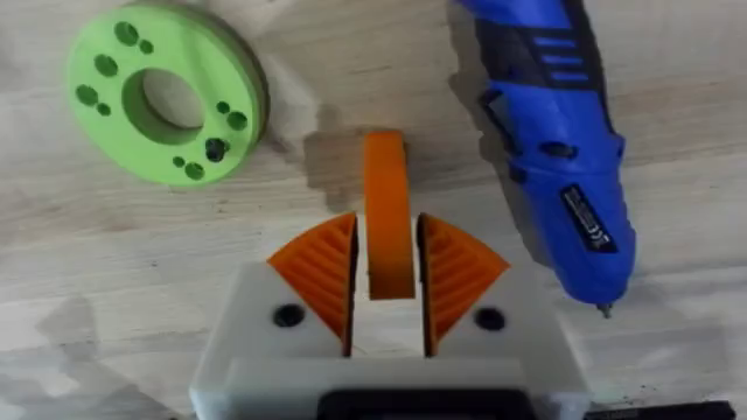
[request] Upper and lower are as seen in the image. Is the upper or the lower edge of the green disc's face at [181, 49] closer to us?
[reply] the upper edge
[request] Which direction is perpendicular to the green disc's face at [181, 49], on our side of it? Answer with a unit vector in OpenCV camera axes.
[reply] [0.01, 0.54, -0.84]
